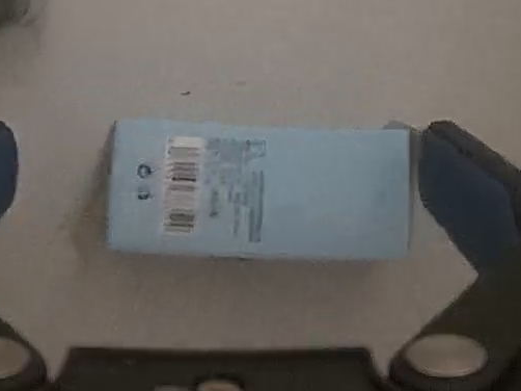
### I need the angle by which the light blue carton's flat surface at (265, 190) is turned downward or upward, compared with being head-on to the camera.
5° up

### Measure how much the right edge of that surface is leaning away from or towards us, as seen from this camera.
3° away

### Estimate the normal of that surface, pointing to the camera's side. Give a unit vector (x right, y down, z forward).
(0.04, -0.08, -1.00)

